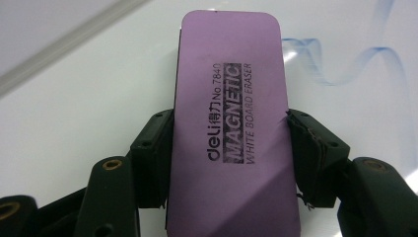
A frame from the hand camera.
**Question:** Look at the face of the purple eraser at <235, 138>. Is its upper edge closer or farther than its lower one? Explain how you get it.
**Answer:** Normal (right, down, forward): x=0.03, y=-0.26, z=-0.96
Result: farther

